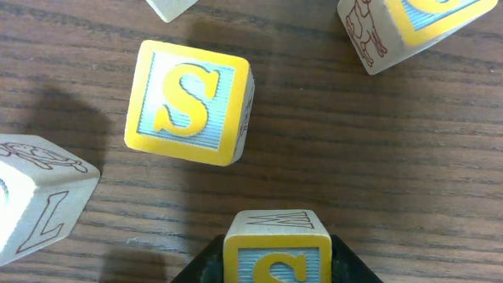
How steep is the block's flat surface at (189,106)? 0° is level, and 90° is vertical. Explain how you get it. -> Normal (right, down, forward): (-0.06, -0.02, -1.00)
Up: (-0.07, -0.02, -1.00)
Result: 0 degrees.
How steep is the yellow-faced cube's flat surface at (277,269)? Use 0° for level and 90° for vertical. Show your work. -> Normal (right, down, forward): (-0.07, -0.10, -0.99)
Up: (-0.07, -0.02, -1.00)
Result: 5 degrees.
